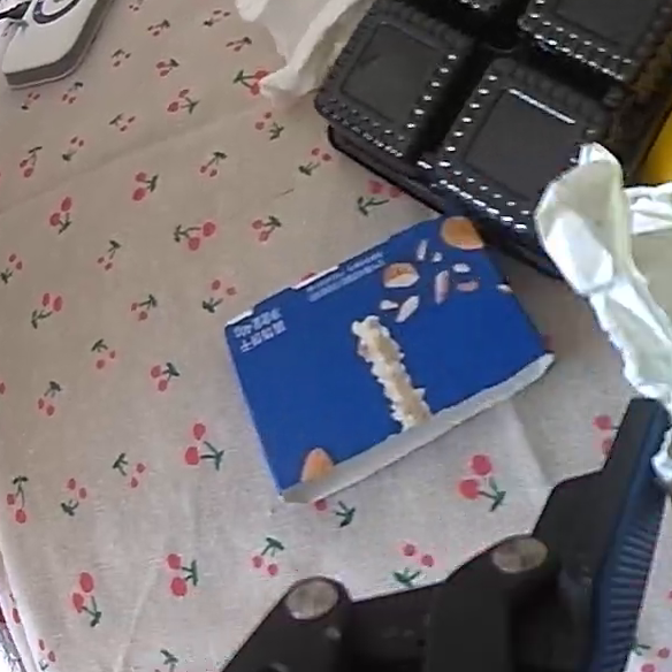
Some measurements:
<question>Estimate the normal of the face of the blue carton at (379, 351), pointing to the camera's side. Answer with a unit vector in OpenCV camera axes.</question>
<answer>[-0.28, -0.38, -0.88]</answer>
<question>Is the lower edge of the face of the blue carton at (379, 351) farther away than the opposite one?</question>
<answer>No.</answer>
